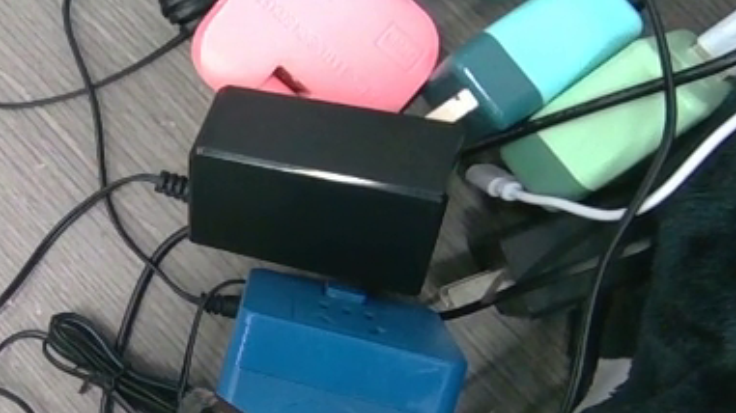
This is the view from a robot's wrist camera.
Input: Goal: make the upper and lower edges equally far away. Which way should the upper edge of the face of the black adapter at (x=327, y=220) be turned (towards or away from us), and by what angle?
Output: Turn it away from us by 44 degrees
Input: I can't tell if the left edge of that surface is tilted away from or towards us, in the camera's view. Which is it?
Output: Away
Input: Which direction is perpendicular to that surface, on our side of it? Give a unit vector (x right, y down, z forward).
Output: [-0.18, 0.67, -0.72]
